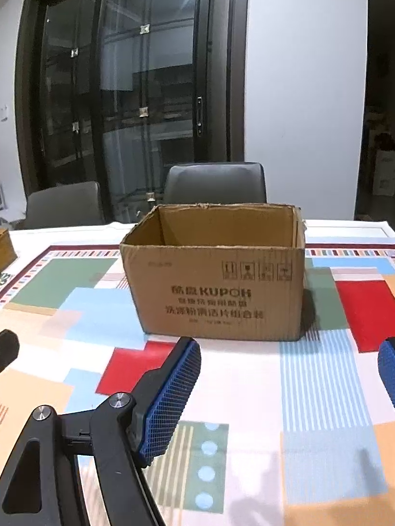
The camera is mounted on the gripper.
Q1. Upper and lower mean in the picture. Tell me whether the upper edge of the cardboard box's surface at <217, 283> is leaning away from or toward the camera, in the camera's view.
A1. toward

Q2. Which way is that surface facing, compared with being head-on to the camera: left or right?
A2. left

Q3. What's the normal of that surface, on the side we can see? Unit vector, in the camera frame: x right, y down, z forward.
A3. x=-0.25, y=0.53, z=-0.81

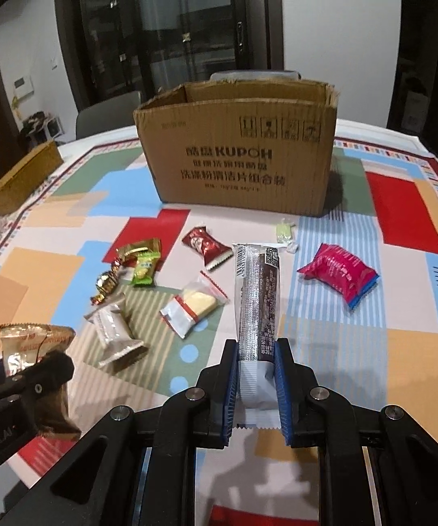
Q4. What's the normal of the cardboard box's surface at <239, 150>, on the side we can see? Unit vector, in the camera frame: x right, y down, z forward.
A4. x=-0.31, y=0.78, z=-0.54

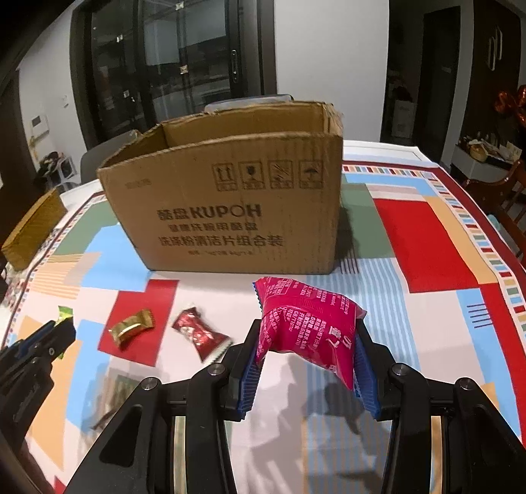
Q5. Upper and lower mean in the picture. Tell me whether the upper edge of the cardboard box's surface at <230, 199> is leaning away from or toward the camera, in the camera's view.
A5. toward

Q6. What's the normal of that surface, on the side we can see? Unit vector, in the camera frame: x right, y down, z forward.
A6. x=-0.16, y=0.71, z=-0.68

